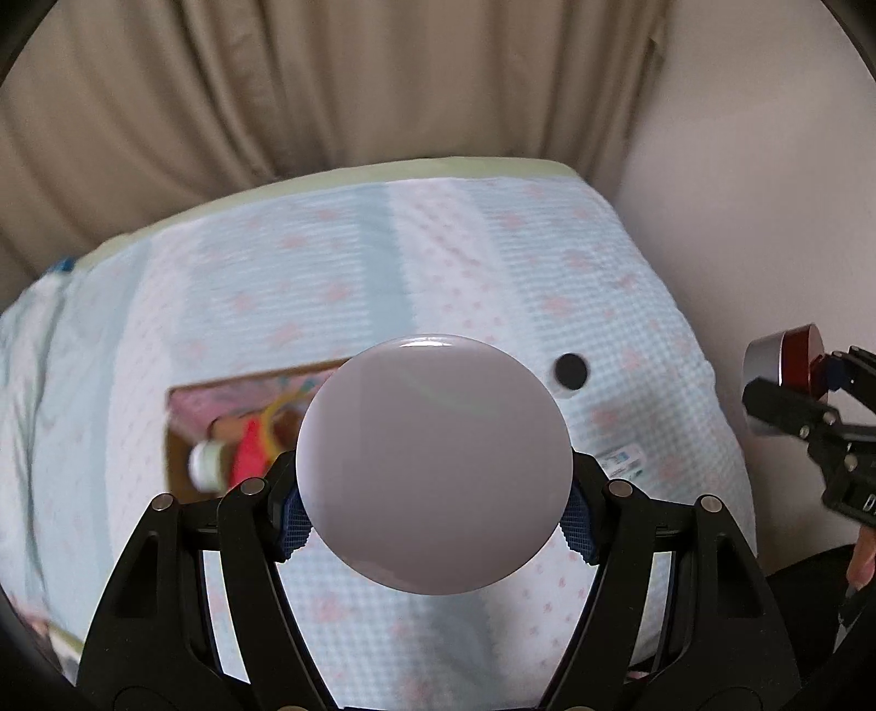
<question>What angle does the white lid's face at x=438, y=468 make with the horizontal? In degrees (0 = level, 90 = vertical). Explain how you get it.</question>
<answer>Normal (right, down, forward): (-0.02, -0.19, -0.98)
Up: (0.04, -0.45, -0.89)
Result: 16°.</answer>
